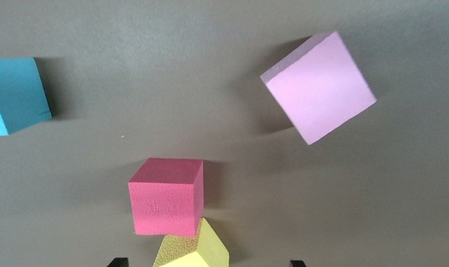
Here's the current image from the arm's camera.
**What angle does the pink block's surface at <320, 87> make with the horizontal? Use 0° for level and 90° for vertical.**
0°

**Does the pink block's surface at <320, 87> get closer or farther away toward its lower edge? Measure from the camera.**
farther away

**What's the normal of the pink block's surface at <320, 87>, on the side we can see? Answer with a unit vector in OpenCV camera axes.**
(-0.05, 0.28, -0.96)

